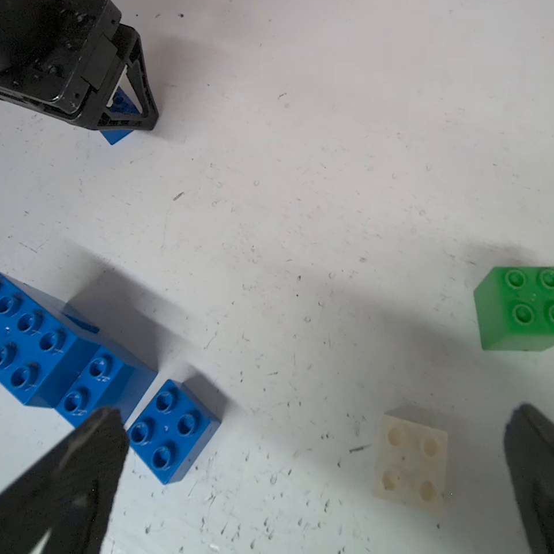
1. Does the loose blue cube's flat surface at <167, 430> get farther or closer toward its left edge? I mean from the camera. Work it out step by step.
Normal (right, down, forward): x=-0.16, y=-0.36, z=-0.92
Result: Farther.
